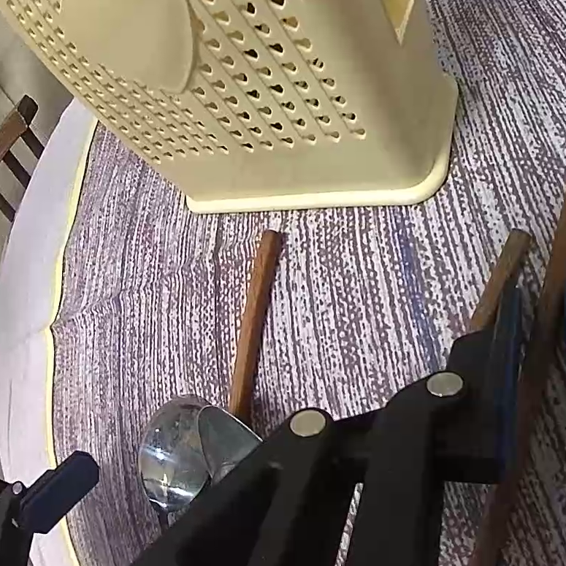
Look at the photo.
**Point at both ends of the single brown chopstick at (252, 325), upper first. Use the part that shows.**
(274, 230) and (238, 421)

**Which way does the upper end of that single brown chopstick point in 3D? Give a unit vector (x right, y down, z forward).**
(0.24, -0.94, 0.25)

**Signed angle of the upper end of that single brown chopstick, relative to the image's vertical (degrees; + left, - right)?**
-11

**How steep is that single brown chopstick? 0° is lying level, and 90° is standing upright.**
0 degrees

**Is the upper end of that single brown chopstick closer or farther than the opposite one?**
Farther

